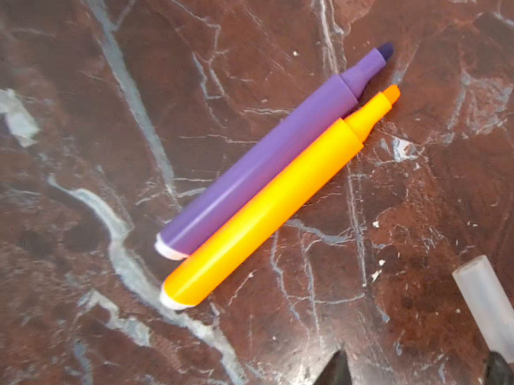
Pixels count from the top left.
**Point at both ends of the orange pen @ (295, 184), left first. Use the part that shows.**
(166, 306) and (397, 87)

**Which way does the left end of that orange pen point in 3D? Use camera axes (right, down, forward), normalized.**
x=-0.68, y=0.68, z=0.28

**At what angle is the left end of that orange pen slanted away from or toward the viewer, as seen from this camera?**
13 degrees away from the viewer

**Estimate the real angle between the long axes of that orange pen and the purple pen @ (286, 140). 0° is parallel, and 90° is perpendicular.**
1 degree

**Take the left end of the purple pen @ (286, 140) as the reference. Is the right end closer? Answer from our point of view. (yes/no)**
Yes

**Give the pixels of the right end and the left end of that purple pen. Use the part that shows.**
(391, 44) and (161, 254)

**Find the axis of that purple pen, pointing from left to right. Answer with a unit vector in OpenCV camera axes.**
x=0.69, y=-0.67, z=-0.28

